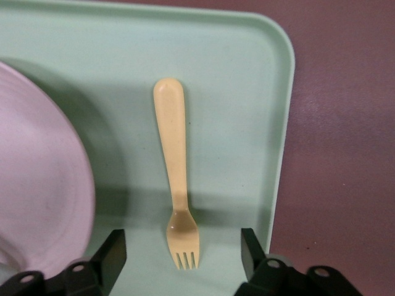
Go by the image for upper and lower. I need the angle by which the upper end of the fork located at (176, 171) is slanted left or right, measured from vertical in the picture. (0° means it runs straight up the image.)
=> 5° left
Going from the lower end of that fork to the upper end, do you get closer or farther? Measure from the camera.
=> Closer
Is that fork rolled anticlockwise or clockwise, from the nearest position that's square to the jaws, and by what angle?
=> 3° anticlockwise
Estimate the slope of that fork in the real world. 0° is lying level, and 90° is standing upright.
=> 0°
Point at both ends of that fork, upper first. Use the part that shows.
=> (167, 78) and (185, 269)
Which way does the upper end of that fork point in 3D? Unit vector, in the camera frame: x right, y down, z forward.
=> x=-0.07, y=-0.98, z=-0.17
